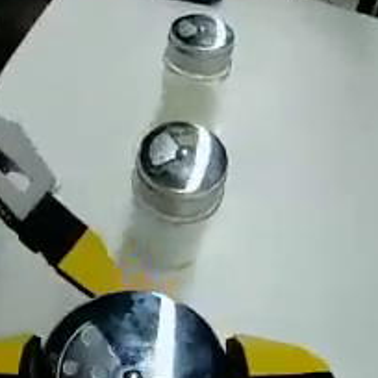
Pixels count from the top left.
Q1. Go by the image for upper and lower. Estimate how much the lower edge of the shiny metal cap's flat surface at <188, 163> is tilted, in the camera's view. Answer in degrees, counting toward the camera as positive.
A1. 33

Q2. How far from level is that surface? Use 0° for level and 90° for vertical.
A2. 4°

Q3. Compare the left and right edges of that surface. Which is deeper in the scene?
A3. the right edge

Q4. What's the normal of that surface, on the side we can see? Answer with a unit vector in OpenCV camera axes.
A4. [0.13, -0.49, -0.86]

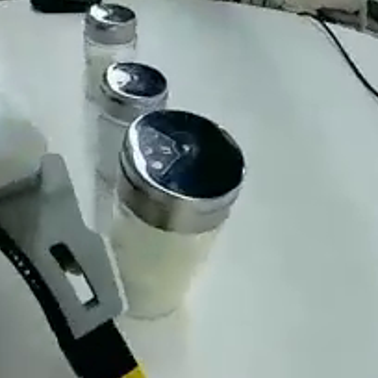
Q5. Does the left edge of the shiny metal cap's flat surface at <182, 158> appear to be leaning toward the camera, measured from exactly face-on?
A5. yep

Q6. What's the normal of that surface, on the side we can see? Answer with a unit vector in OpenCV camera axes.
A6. [0.21, -0.62, -0.75]

